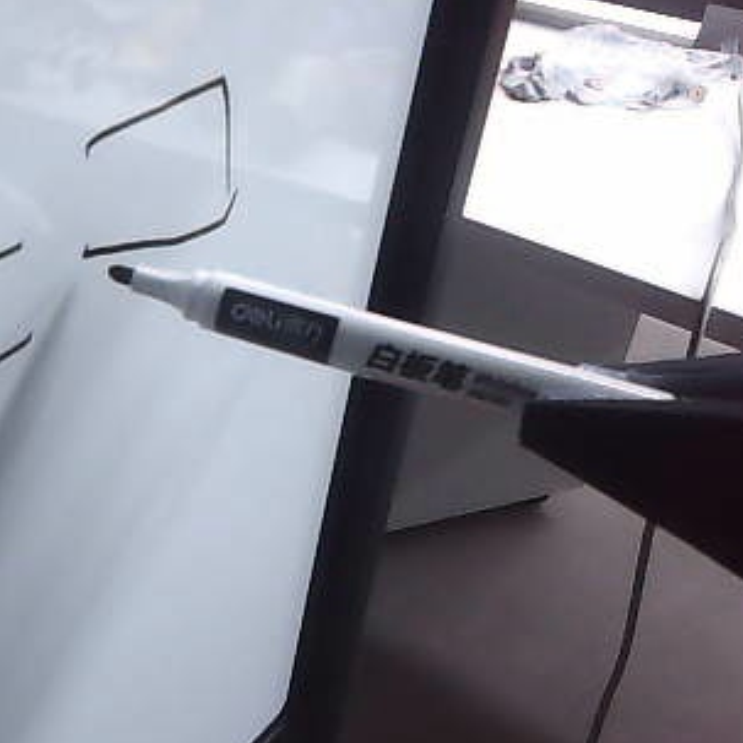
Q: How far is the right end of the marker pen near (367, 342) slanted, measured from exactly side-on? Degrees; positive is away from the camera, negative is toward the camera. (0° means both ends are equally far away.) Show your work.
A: Ends: right (666, 418); left (107, 275)
Axis, left to right (right, down, forward): [0.96, 0.26, -0.07]
Result: -5
